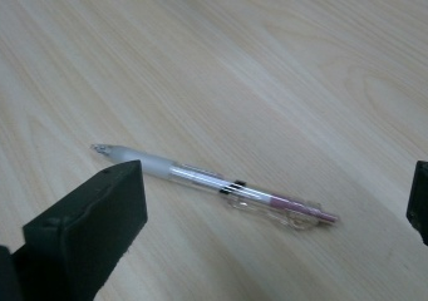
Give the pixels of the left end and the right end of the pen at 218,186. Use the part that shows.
92,142 and 336,226

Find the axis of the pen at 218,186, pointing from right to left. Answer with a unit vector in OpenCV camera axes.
(-0.92, -0.30, 0.27)

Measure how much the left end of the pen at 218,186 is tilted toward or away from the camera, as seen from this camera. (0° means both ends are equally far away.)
15° away

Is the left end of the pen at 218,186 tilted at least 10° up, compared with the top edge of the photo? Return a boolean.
true

